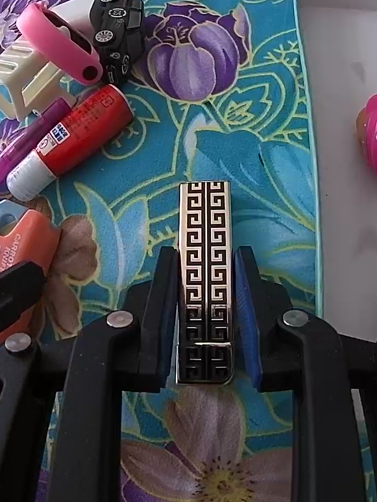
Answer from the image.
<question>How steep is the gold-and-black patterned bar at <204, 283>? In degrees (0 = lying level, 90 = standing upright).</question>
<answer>1 degree</answer>
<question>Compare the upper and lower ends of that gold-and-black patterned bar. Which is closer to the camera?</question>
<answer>lower</answer>
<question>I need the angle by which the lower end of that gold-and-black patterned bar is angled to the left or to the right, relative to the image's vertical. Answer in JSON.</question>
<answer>{"direction": "none", "degrees": 0}</answer>
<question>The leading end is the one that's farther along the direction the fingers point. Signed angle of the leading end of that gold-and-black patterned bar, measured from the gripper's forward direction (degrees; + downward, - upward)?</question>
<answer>-48</answer>
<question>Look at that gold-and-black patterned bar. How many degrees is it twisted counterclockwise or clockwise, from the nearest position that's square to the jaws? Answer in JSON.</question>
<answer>{"direction": "none", "degrees": 0}</answer>
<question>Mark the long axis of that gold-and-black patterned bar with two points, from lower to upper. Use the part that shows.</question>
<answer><204, 384> and <205, 181></answer>
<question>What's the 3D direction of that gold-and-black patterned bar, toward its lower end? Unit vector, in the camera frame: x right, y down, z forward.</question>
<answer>x=-0.02, y=0.97, z=-0.23</answer>
